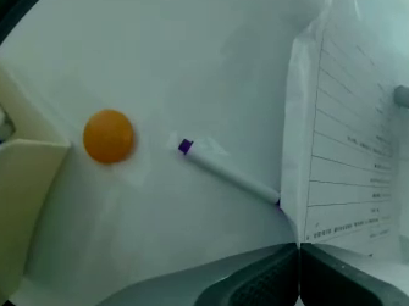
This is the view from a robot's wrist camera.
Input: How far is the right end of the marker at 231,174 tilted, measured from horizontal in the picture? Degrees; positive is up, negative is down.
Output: -29
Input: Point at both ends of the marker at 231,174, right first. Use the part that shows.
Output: 281,201 and 179,144
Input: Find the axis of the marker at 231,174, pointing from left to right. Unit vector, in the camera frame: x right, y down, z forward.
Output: x=0.86, y=0.51, z=0.02
